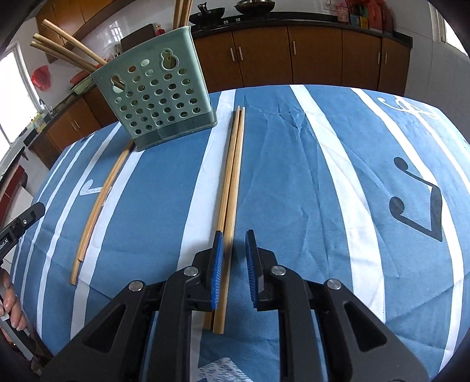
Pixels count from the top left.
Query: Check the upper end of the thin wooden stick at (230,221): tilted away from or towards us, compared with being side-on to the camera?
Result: away from us
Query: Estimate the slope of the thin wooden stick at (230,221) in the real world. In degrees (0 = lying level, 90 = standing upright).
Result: 1 degree
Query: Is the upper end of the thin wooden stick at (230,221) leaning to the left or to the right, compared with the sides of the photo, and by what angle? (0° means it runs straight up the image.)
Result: 6 degrees to the right
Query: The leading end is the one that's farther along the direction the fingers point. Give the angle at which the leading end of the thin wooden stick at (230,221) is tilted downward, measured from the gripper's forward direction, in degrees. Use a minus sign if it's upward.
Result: -39
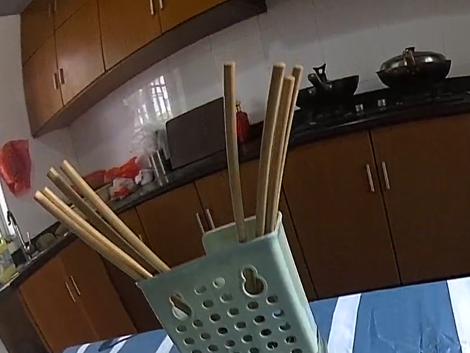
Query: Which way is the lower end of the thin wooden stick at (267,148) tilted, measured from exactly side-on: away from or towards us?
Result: away from us
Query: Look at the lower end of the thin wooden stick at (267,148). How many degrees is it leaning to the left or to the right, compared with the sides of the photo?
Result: 7 degrees to the left
